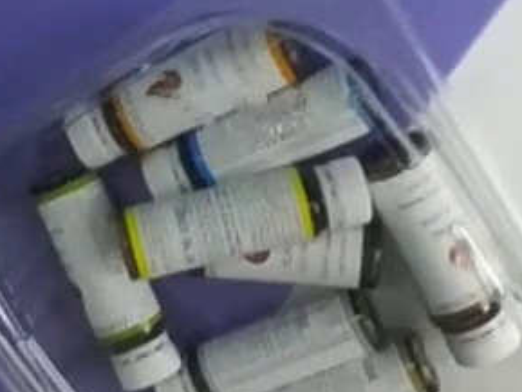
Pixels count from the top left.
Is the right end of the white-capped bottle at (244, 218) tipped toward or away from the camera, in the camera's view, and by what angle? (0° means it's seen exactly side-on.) 0°
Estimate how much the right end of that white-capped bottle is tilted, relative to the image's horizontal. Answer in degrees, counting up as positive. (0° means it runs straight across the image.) 15
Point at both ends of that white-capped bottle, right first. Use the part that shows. (367, 184) and (123, 250)
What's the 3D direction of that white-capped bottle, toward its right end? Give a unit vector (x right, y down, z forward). [0.96, -0.26, 0.02]
